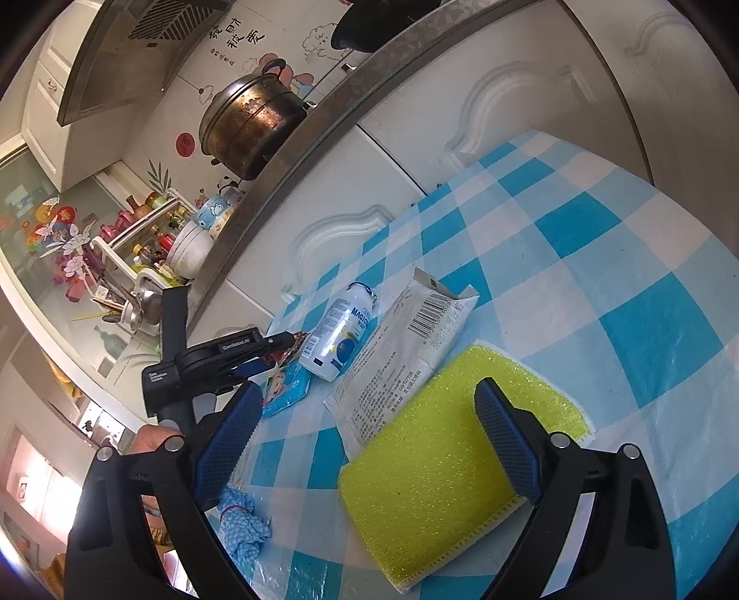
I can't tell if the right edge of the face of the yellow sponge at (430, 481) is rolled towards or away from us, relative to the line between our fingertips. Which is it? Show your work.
Normal (right, down, forward): [-0.68, -0.59, -0.44]
Line between the fingertips: [1.00, 0.00, 0.00]
Result: towards
